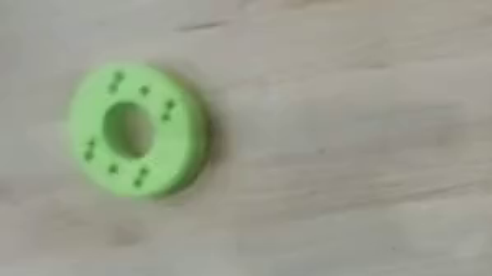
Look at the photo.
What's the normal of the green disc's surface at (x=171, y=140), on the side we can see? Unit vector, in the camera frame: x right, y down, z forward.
x=-0.49, y=-0.06, z=-0.87
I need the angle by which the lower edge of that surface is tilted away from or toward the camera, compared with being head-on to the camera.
toward the camera by 3 degrees
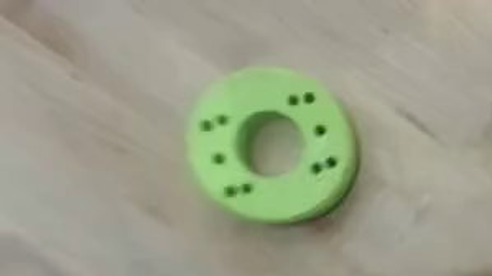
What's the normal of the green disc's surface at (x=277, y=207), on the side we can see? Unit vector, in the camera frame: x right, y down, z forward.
x=-0.31, y=-0.19, z=-0.93
